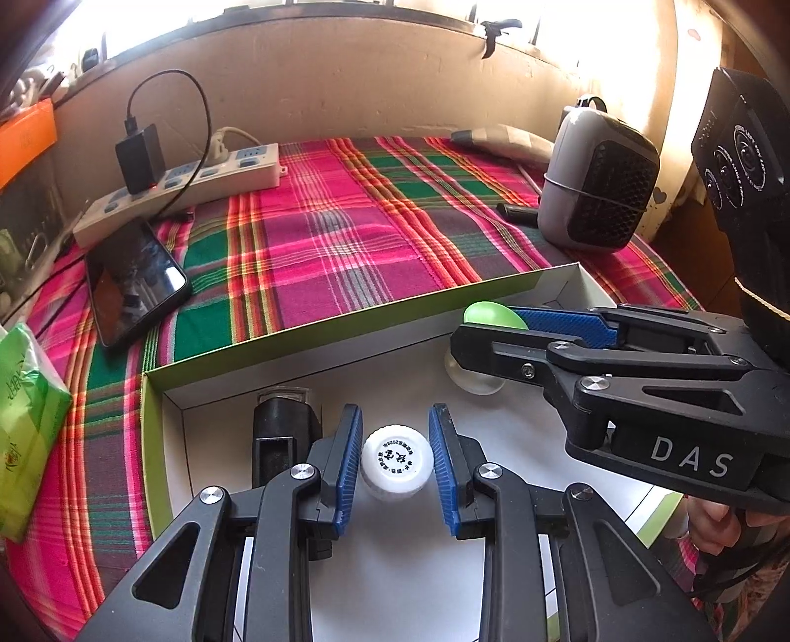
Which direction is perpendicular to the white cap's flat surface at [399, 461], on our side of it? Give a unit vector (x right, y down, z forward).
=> [0.12, -0.64, -0.76]
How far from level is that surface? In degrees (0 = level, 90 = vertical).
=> 1 deg
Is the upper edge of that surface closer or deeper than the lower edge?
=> Deeper
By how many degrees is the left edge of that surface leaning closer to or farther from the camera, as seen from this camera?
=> 8 deg closer to the camera
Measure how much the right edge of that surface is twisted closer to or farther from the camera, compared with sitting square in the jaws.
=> 6 deg farther from the camera
